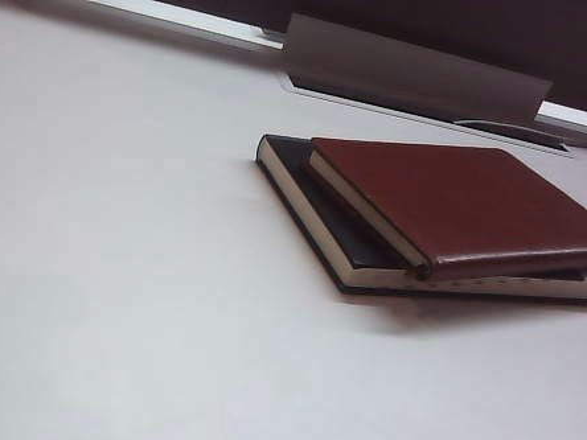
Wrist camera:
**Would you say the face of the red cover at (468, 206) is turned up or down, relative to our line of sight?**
up

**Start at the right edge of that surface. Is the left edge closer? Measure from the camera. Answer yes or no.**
yes

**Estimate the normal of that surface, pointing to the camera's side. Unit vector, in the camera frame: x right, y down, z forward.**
x=0.35, y=-0.82, z=-0.46

